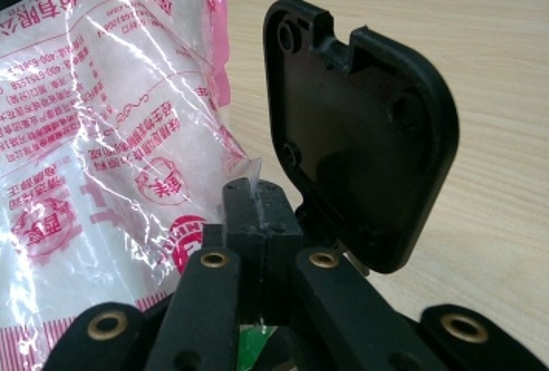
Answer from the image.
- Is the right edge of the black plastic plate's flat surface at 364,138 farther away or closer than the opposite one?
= Closer.
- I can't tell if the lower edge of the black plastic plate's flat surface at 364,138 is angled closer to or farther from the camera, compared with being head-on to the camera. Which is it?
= Farther from the camera.
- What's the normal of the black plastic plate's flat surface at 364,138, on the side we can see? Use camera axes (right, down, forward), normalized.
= x=-0.88, y=0.40, z=-0.27
